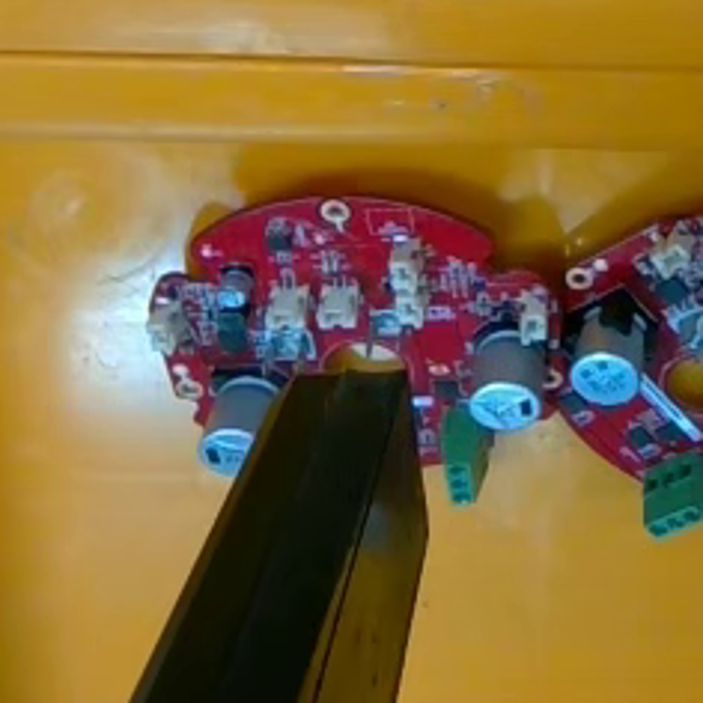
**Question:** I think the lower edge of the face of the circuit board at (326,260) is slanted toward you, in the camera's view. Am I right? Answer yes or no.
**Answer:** No

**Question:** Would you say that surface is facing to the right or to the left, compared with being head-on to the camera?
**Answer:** Left

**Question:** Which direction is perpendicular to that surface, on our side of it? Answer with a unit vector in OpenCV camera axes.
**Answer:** (-0.16, 0.75, -0.64)

